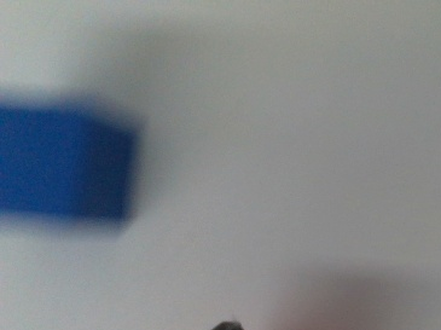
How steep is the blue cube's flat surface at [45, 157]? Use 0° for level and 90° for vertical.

2 degrees

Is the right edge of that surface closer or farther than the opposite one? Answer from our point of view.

closer

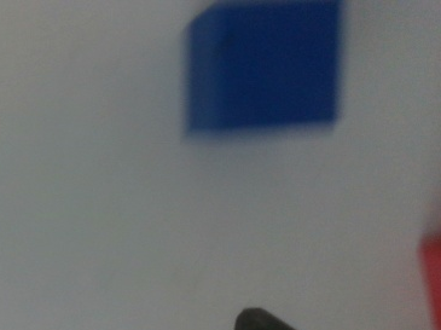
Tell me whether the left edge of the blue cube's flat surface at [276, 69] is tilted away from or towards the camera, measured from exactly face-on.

towards the camera

